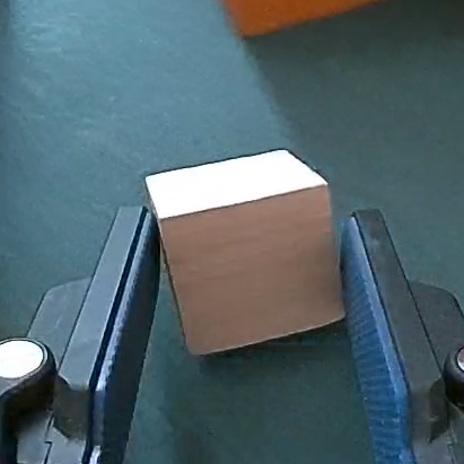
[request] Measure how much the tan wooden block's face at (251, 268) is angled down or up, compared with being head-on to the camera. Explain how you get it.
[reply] Normal (right, down, forward): x=0.17, y=0.48, z=-0.86
Result: down by 32 degrees
